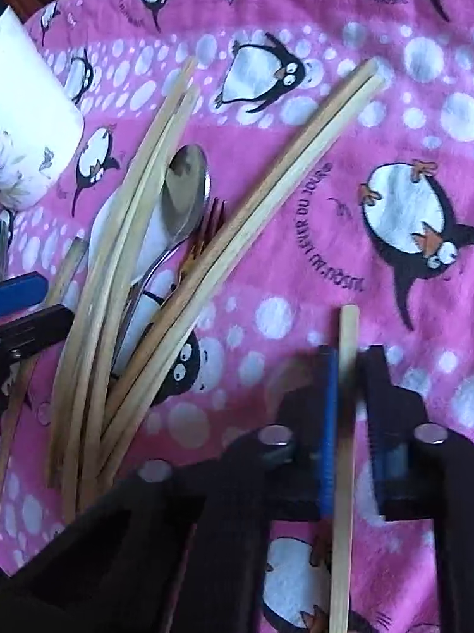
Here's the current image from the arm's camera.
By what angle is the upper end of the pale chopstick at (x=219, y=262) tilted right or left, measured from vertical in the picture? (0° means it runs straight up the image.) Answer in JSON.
{"direction": "right", "degrees": 36}
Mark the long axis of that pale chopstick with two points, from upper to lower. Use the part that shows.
(x=378, y=65) and (x=86, y=474)
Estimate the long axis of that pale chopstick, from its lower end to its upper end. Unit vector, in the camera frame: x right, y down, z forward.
x=0.58, y=-0.81, z=-0.08
